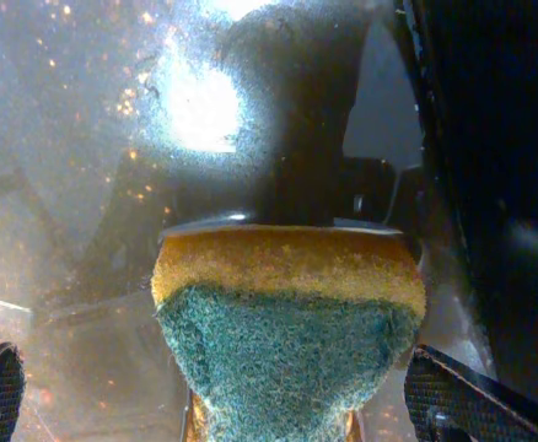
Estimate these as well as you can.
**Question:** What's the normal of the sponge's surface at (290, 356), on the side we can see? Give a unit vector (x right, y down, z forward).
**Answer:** [0.04, 0.34, -0.94]

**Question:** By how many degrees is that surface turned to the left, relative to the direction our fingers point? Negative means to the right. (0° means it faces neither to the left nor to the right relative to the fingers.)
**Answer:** 5

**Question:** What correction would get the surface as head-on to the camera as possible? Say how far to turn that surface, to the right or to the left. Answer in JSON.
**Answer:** {"turn": "left", "degrees": 5}

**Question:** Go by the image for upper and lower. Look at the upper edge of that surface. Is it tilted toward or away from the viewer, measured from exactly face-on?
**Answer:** Toward.

